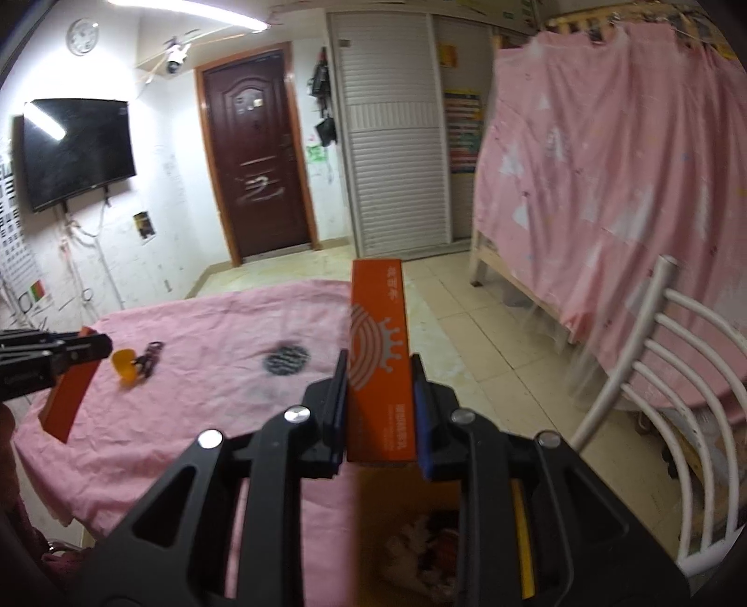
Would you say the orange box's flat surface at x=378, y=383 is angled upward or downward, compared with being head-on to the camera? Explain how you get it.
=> Normal (right, down, forward): [-0.05, -0.58, -0.82]
Result: up
